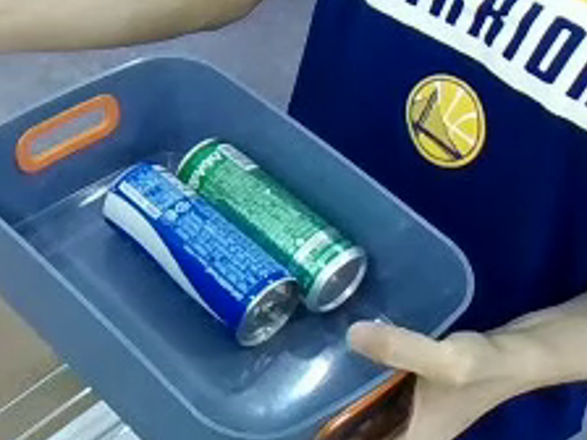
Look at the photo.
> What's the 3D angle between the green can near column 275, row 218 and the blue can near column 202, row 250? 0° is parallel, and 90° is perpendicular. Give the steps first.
Ends: left column 192, row 147; right column 356, row 291
Axis, right to left (right, down, forward): (-0.68, -0.61, 0.42)
Other ends: right column 287, row 320; left column 115, row 183
Other axis, left to right: (0.72, 0.55, -0.43)
Result: 4 degrees
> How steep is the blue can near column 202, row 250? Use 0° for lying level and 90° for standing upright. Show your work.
Ends: right column 287, row 320; left column 115, row 183
Axis, left to right (right, down, forward): (0.72, 0.55, -0.43)
Up: (0.12, -0.69, -0.71)
Result: 1 degree
